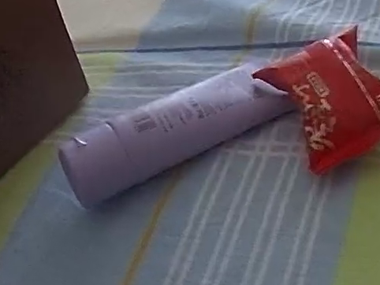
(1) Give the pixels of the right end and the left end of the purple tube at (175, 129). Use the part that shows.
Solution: (285, 82) and (67, 181)
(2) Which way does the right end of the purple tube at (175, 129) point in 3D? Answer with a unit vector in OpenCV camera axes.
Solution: x=0.86, y=-0.39, z=0.32
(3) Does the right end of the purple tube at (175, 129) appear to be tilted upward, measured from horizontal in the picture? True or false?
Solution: True.
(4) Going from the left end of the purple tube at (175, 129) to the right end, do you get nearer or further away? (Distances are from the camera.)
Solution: Further away.
